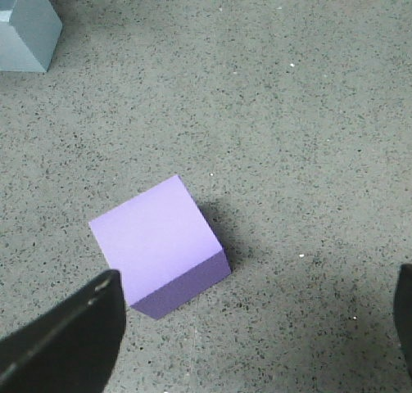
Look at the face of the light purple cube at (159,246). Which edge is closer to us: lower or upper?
the lower edge
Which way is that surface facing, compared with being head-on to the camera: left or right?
left
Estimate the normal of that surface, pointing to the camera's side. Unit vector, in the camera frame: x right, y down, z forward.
[-0.13, -0.39, -0.91]
